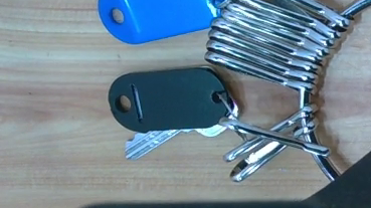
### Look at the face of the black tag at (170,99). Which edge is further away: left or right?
Left.

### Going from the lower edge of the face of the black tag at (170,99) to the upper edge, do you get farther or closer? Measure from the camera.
Closer.

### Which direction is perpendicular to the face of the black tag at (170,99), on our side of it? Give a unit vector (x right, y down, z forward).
[-0.59, 0.23, -0.78]

